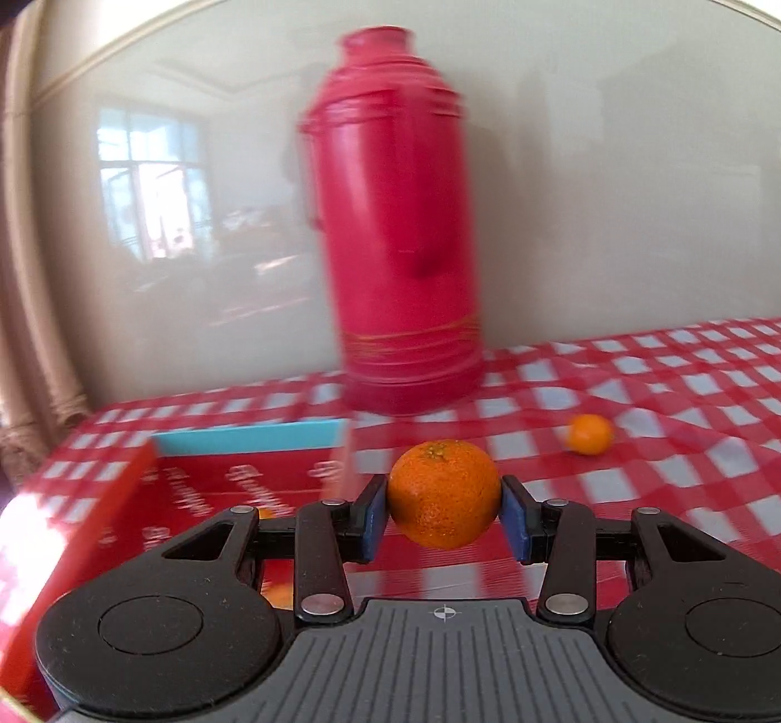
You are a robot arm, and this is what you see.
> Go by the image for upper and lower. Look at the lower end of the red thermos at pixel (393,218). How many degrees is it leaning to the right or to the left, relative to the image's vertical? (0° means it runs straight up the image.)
7 degrees to the right
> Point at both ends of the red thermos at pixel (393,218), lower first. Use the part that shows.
(420,414) and (371,27)
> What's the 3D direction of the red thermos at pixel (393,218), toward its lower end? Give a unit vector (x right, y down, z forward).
(0.15, 0.89, 0.43)
